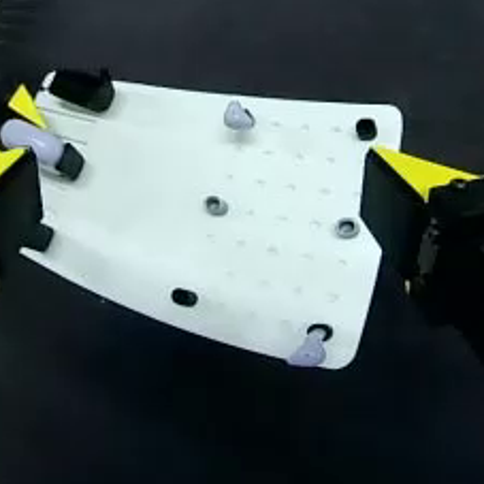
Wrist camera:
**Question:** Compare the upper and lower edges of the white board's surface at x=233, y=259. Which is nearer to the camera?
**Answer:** lower

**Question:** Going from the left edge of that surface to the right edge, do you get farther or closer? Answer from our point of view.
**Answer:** closer

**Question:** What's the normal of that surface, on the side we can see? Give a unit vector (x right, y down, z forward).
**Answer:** (-0.31, -0.18, -0.93)

